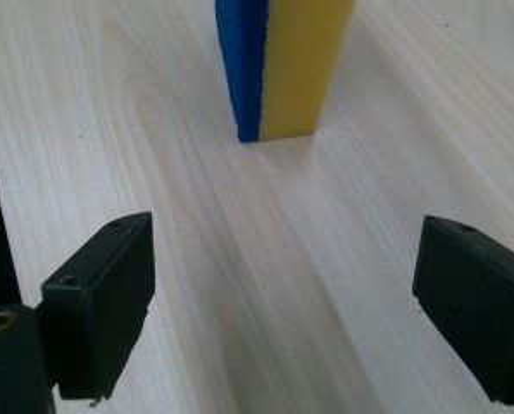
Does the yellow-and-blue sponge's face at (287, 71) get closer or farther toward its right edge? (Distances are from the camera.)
farther
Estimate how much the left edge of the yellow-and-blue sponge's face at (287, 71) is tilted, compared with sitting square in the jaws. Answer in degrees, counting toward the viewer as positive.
8
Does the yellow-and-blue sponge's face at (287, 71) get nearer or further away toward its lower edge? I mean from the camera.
further away
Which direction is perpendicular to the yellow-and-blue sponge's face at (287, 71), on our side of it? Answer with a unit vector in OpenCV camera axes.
x=0.15, y=0.92, z=-0.36
